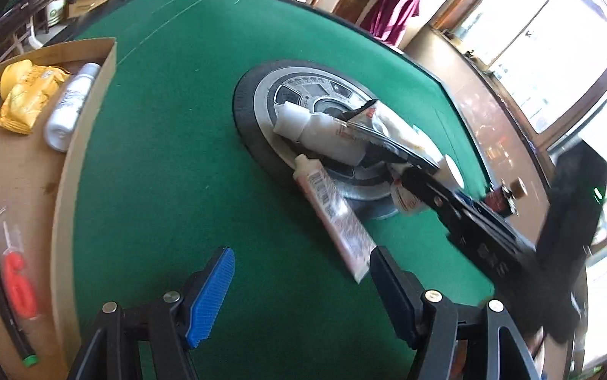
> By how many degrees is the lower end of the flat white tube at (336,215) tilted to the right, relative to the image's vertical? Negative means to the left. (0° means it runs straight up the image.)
32
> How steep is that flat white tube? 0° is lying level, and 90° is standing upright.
9 degrees.
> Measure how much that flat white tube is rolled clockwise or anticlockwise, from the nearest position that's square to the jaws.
34 degrees anticlockwise.
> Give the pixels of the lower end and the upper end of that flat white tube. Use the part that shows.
(372,275) and (298,155)
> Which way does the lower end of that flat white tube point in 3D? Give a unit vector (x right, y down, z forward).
[0.53, 0.85, -0.01]
